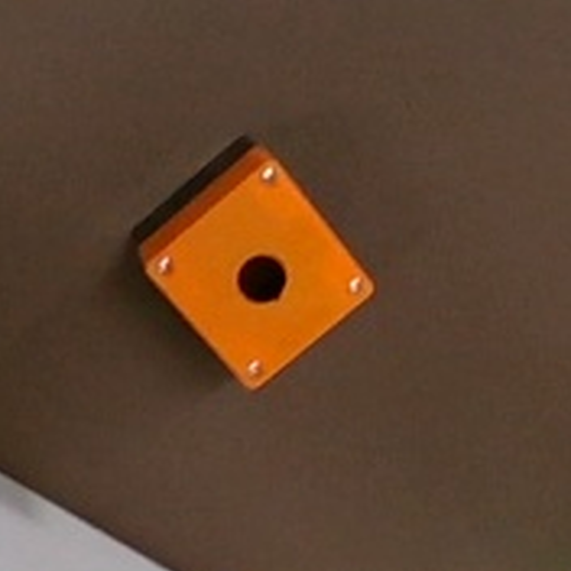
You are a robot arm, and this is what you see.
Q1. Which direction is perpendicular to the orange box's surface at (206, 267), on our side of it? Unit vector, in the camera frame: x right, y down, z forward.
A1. (0.25, 0.23, -0.94)

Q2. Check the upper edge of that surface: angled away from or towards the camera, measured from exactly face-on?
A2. towards

